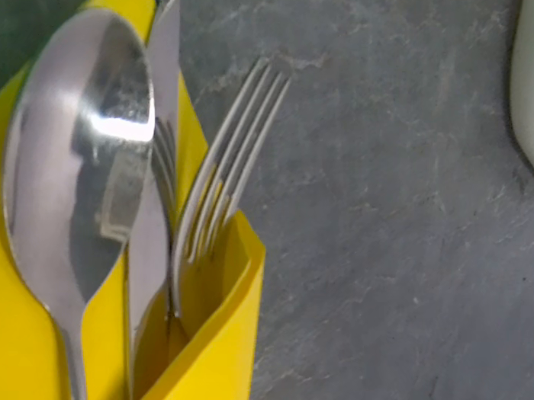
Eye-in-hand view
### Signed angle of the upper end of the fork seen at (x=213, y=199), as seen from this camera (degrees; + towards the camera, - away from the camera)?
-47

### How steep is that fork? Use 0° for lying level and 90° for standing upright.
6 deg

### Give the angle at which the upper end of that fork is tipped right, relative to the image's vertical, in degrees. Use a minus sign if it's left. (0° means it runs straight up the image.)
25

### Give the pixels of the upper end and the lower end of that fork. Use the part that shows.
(x=275, y=61) and (x=161, y=311)

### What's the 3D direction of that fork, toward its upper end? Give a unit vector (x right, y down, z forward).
x=0.24, y=-0.65, z=0.73

